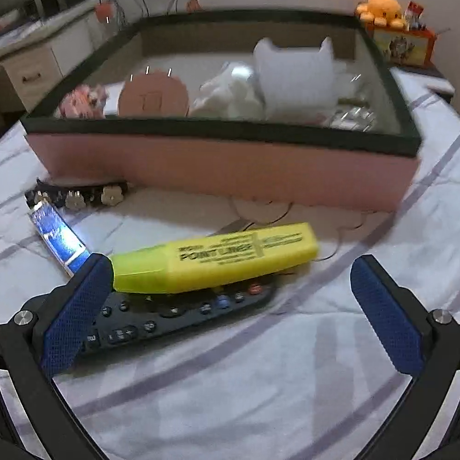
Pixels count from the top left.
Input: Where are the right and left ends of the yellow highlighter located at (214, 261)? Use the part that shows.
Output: (316, 237) and (111, 277)
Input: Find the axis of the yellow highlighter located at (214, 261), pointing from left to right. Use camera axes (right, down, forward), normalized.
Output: [0.97, -0.19, 0.13]
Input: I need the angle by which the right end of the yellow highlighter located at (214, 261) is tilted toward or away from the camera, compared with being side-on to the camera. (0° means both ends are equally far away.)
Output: away by 4 degrees
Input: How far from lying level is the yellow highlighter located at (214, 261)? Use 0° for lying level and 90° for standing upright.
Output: 6 degrees
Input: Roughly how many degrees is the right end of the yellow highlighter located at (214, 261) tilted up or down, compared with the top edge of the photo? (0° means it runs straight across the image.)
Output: up by 11 degrees
